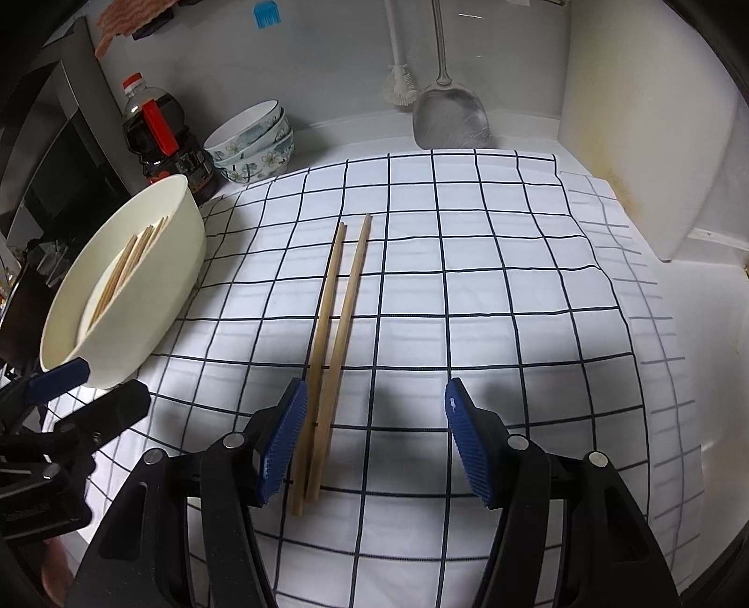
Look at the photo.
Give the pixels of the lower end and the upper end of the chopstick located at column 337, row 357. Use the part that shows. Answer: column 311, row 501 and column 369, row 214
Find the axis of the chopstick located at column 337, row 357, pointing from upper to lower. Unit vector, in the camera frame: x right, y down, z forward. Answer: [-0.13, 0.82, -0.56]
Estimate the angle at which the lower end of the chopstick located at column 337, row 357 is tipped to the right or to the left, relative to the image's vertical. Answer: left by 11°
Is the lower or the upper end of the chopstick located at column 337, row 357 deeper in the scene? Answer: upper
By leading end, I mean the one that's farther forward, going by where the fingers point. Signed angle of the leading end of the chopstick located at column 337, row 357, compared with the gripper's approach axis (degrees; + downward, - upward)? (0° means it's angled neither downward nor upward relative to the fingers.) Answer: -44
